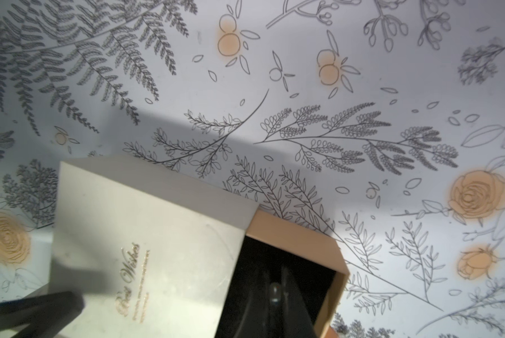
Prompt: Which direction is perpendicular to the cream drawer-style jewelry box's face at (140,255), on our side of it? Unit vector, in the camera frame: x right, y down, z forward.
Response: (-0.19, 0.17, -0.97)

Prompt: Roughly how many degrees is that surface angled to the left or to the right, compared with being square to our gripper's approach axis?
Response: Left by 5 deg

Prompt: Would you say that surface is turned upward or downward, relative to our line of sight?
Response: Down

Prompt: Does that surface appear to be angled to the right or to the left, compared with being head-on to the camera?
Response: Left

